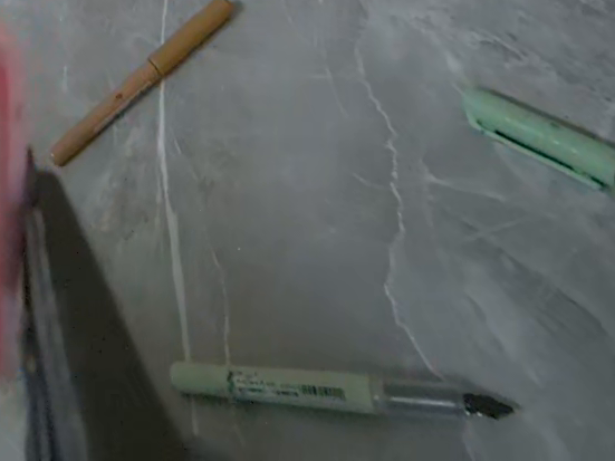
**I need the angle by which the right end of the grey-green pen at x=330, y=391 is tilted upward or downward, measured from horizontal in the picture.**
5° downward

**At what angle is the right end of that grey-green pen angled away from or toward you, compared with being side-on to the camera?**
13° toward me

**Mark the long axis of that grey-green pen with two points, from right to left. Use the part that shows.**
x=513, y=407 and x=170, y=378

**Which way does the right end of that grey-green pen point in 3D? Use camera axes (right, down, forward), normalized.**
(0.97, -0.11, -0.22)

